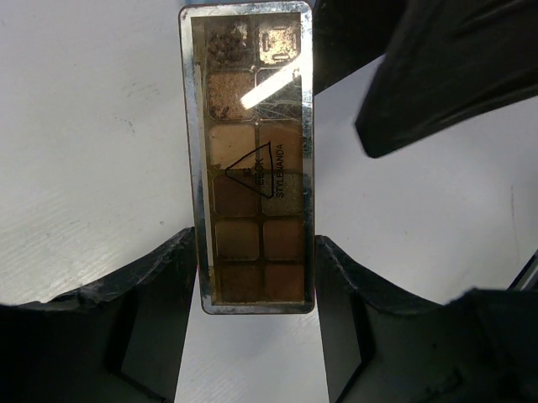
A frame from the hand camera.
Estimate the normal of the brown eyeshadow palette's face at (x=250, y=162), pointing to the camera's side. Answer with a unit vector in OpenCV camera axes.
[-0.03, 0.20, -0.98]

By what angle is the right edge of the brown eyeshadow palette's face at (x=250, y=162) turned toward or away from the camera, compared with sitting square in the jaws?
1° toward the camera

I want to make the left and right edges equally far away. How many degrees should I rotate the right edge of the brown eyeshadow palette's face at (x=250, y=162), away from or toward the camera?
turn it 5° away from the camera

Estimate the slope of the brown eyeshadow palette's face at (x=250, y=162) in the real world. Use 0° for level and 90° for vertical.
32°

